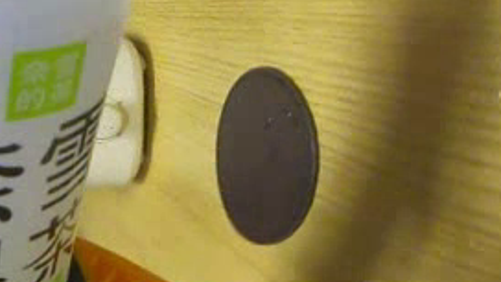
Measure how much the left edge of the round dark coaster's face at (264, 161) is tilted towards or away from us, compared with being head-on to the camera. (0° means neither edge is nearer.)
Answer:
59° away
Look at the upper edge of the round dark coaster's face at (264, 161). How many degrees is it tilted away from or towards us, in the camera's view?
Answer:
4° towards
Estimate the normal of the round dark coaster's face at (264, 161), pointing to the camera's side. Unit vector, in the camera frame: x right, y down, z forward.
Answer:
x=-0.87, y=0.03, z=-0.49
